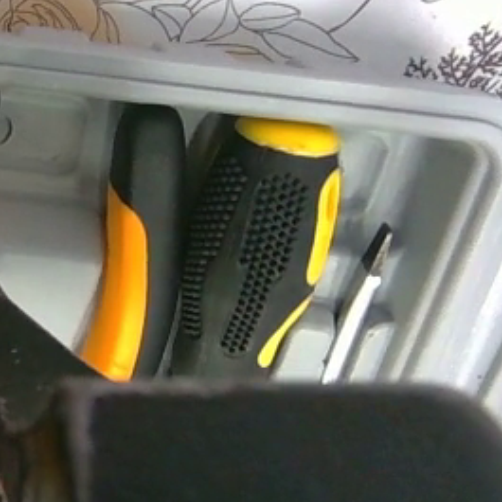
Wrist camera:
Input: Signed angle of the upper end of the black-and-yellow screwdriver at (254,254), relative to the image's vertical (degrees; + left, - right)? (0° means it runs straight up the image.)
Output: -15
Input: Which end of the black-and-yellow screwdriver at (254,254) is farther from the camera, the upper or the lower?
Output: Lower
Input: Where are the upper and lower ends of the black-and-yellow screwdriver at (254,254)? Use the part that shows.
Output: (291,119) and (217,388)
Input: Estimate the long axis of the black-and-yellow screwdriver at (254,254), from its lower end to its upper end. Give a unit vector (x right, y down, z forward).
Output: (0.23, -0.86, -0.46)
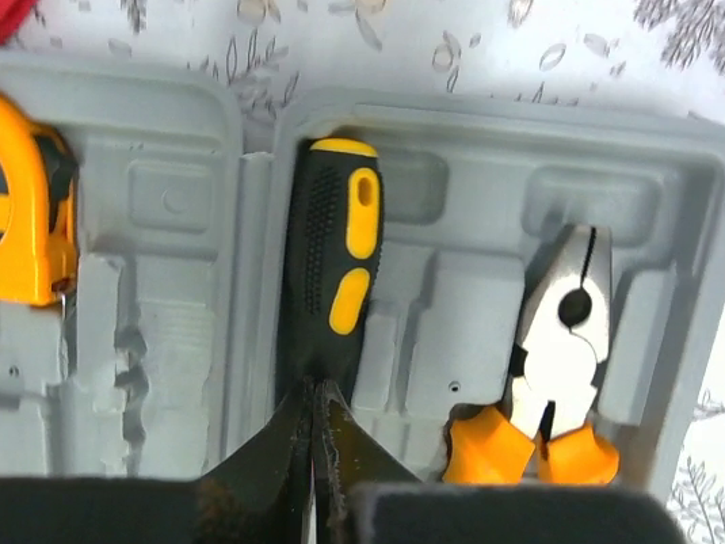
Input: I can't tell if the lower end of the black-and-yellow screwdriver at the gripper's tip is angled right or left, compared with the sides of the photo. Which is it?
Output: Left
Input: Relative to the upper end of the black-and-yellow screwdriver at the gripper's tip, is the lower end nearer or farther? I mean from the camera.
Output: Farther
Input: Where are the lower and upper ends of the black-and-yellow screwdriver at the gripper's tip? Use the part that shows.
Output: (309,402) and (347,139)
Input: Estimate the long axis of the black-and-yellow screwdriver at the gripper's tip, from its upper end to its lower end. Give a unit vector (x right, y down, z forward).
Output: (-0.16, 0.96, 0.22)
